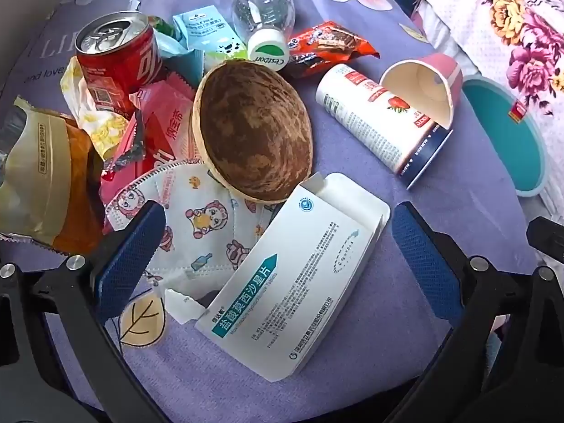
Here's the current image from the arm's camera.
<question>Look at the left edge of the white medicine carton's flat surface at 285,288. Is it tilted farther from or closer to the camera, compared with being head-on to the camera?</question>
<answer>Closer</answer>
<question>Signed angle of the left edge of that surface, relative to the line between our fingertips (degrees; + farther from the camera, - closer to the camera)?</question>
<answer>-8</answer>
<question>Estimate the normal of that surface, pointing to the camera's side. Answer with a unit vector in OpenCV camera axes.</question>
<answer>[0.17, -0.30, -0.94]</answer>
